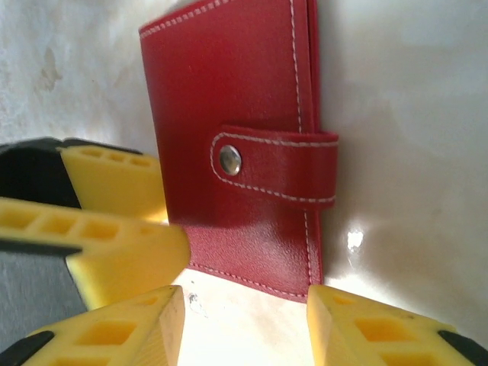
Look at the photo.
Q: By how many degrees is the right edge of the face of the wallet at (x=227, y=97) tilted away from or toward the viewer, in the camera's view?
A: Toward by 39 degrees
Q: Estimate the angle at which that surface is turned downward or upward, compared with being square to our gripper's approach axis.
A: Up by 7 degrees
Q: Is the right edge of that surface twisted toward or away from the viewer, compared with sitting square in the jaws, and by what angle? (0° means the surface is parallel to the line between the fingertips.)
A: Toward by 36 degrees
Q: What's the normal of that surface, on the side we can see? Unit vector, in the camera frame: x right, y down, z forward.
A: x=-0.58, y=0.25, z=-0.77
